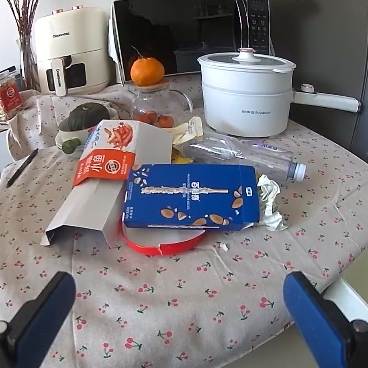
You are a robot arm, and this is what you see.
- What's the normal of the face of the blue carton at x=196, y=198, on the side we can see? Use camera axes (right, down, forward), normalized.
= x=-0.01, y=-0.48, z=-0.88
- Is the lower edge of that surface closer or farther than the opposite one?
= Closer.
